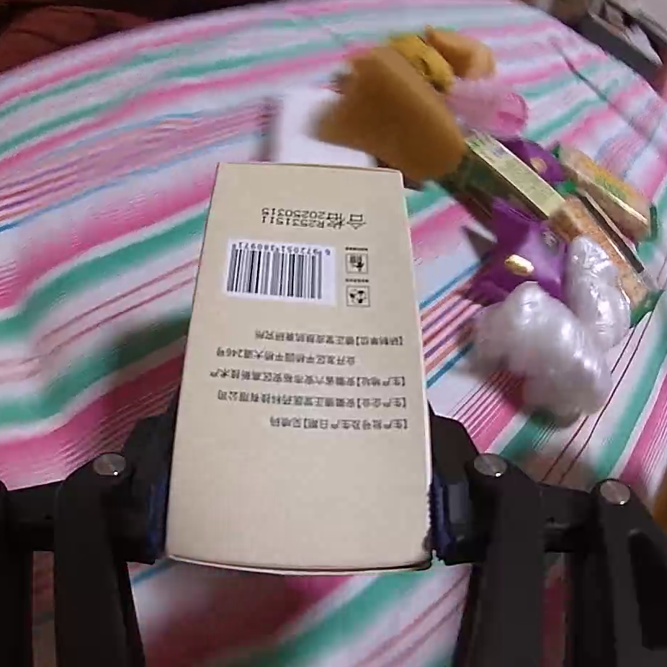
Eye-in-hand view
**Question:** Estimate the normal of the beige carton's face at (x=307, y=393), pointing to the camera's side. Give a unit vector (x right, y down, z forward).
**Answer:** (0.09, -0.40, -0.91)

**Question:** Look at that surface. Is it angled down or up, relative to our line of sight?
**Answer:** up

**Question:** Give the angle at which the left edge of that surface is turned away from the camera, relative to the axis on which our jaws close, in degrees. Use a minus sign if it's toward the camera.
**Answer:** 0

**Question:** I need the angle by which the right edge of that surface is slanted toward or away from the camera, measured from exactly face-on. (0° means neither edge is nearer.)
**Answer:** away from the camera by 2 deg

